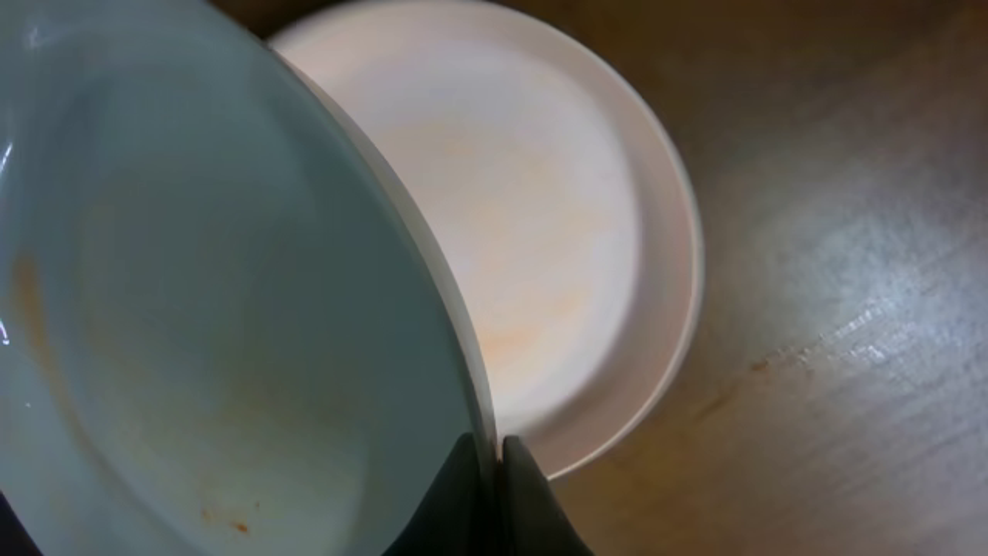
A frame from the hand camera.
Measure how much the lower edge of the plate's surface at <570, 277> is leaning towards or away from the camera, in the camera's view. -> 18 degrees away from the camera
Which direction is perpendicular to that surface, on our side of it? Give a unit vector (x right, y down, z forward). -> (0.01, 0.31, -0.95)
